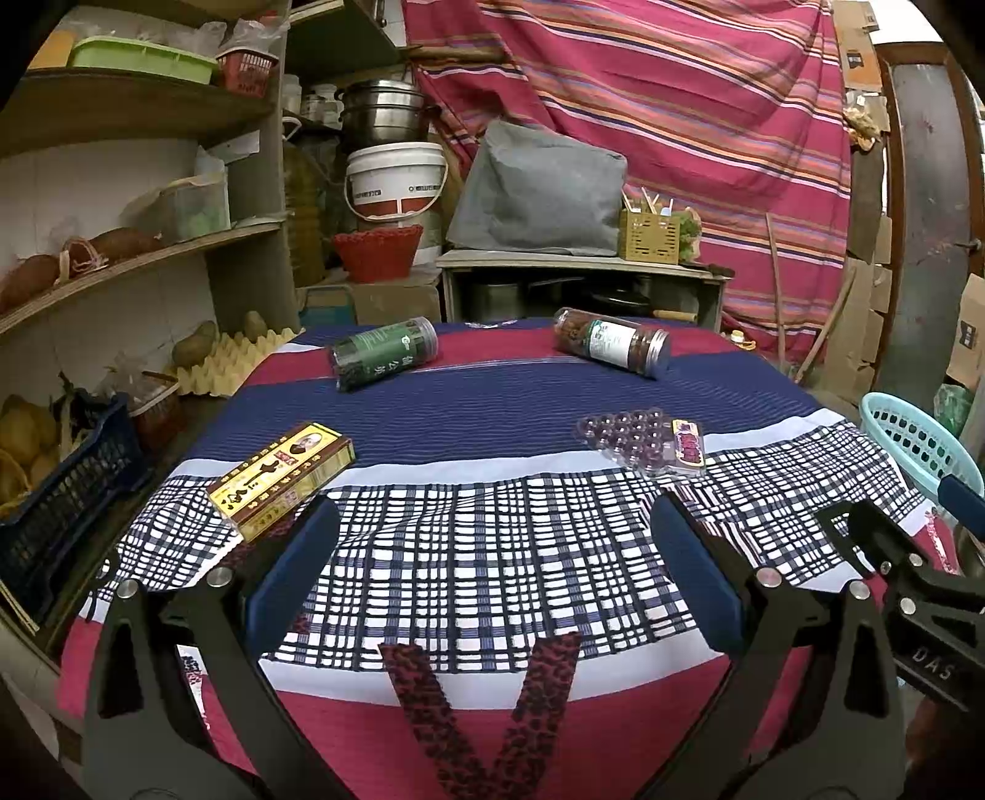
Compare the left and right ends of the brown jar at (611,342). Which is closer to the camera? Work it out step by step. Ends: right (669,360); left (552,325)
Axis, left to right (right, down, forward): [0.71, 0.33, -0.62]
Result: Right.
